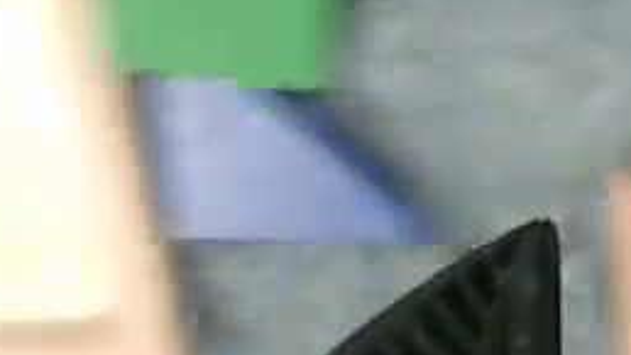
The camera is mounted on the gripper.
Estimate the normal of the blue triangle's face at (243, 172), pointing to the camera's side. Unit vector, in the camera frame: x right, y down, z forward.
(-0.30, 0.45, -0.84)
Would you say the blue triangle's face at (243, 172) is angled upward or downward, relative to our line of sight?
down
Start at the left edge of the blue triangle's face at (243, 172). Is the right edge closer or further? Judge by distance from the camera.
closer
